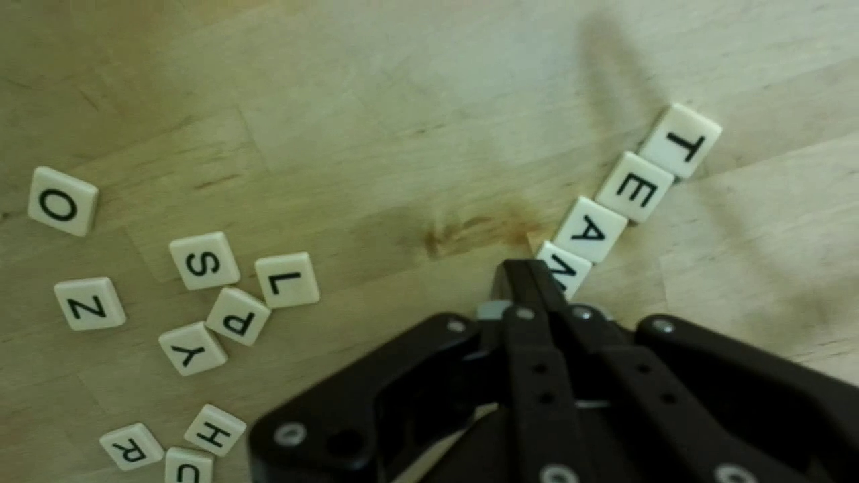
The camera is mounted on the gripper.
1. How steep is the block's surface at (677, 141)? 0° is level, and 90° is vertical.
1°
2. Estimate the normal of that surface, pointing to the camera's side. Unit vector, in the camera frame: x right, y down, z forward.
x=0.00, y=0.37, z=-0.93
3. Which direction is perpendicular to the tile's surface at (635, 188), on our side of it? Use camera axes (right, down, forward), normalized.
x=0.00, y=0.33, z=-0.94
